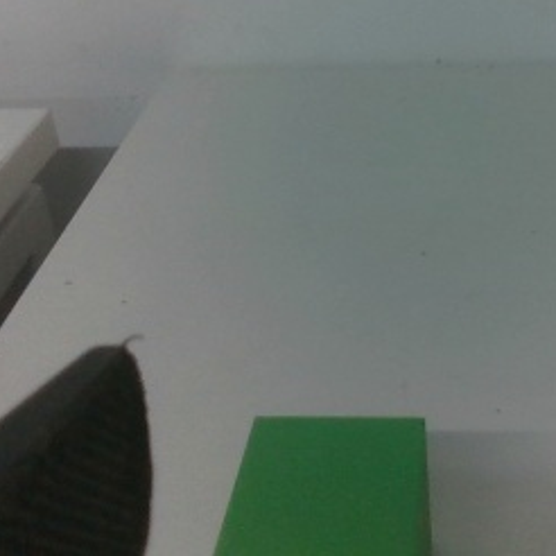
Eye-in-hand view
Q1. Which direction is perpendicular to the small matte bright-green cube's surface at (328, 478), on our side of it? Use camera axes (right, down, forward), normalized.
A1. [-0.12, -0.80, -0.59]

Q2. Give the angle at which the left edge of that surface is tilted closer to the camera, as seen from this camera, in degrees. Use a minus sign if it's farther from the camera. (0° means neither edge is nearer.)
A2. -8

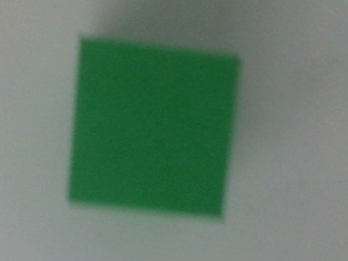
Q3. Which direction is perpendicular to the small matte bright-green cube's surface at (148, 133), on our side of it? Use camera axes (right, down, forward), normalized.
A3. [0.11, 0.03, -0.99]

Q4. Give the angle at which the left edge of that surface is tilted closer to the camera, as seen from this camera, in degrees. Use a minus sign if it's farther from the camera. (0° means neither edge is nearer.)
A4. 4

